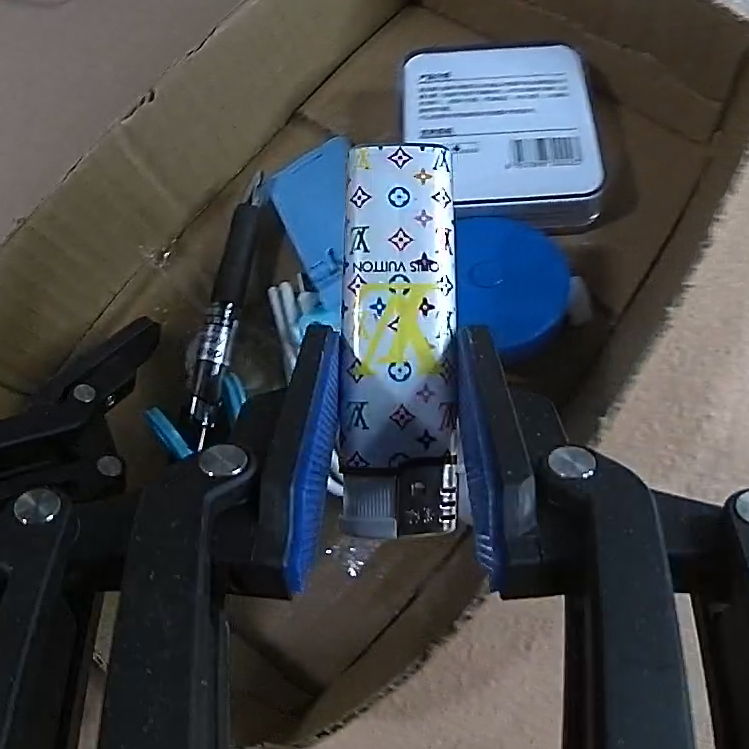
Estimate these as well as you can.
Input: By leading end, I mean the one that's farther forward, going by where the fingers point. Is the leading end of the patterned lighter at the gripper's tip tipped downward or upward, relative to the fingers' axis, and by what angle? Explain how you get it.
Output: Ends: upper <398, 145>; lower <402, 537>
Axis, lower to upper (right, down, forward): [0.00, -1.00, 0.05]
Fingers: [0.03, -0.54, 0.84]
Result: 55° upward
